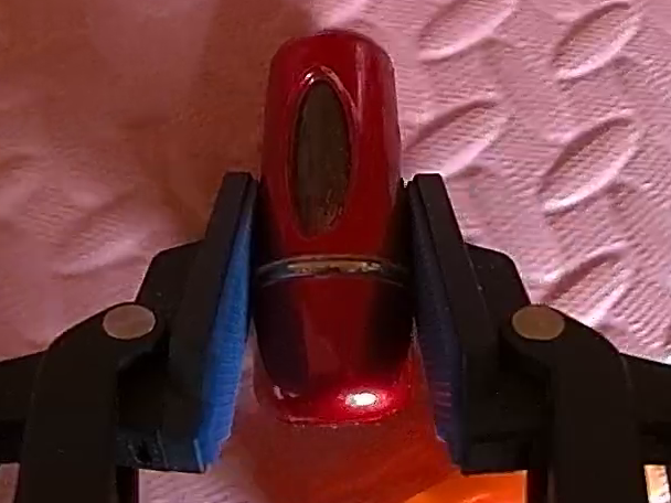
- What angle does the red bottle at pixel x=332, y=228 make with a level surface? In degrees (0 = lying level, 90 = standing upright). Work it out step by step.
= Ends: lower x=335, y=423; upper x=328, y=31
Axis, upper to lower (right, down, forward): [0.02, 0.97, -0.26]
Up: [0.00, -0.19, -0.98]
Result: 4 degrees.
